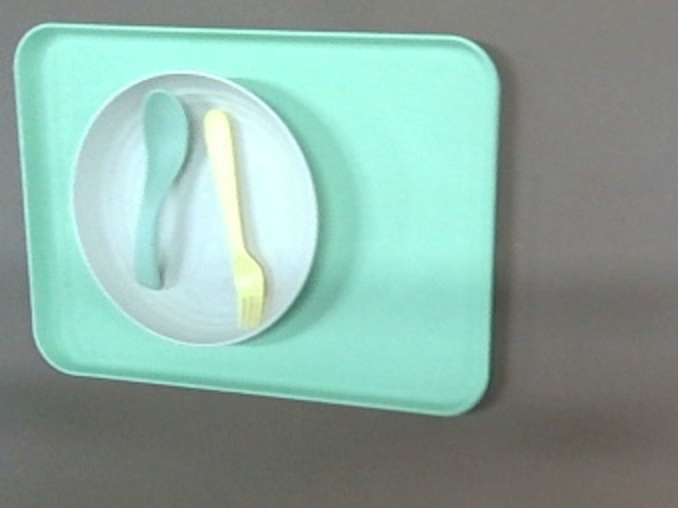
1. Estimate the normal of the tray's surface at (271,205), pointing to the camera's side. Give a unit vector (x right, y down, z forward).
(-0.50, 0.05, -0.86)
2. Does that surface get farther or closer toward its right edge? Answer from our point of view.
closer
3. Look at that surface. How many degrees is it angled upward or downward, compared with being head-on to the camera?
0 deg
